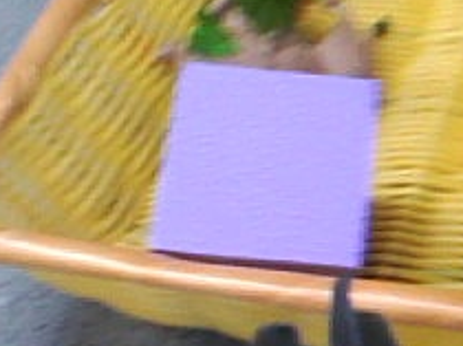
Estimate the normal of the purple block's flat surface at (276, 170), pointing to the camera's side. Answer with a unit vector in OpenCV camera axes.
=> (-0.02, -0.39, -0.92)
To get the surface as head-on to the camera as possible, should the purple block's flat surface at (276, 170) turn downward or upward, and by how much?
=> turn it 23° down
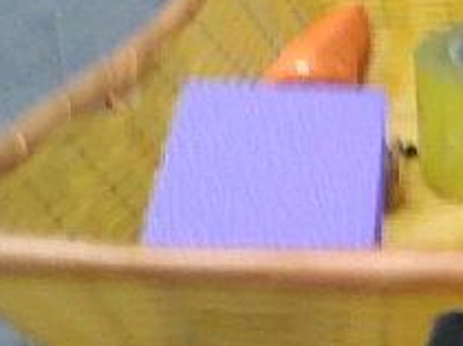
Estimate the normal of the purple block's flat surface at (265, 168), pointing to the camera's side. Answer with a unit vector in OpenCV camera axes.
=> (-0.07, -0.66, -0.75)
